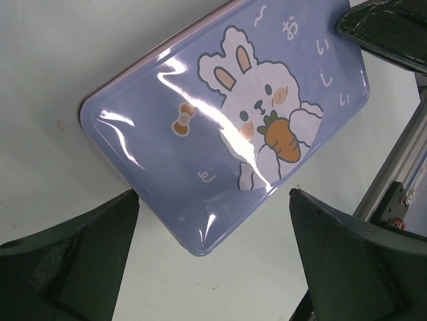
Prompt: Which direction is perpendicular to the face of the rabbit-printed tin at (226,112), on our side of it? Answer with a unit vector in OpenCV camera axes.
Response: x=0.44, y=0.14, z=-0.89

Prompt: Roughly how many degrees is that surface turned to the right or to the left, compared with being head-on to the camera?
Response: 29° right.

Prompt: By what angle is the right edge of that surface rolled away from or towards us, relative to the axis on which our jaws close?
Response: 27° away.

